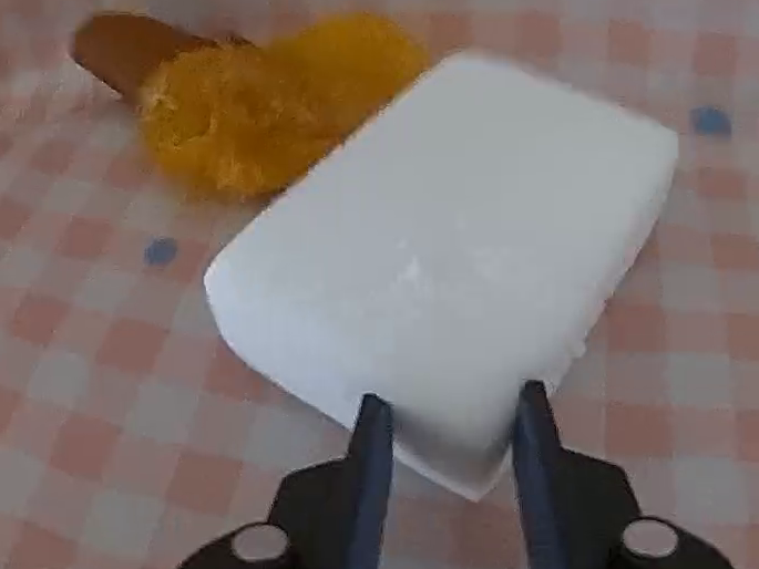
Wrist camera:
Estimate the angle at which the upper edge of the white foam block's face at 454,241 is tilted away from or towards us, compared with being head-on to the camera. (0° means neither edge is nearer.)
away by 42 degrees
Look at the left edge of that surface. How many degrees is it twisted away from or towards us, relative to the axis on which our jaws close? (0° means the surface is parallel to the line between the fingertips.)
towards by 2 degrees
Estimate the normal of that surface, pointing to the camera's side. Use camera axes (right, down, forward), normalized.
x=-0.04, y=-0.62, z=-0.79
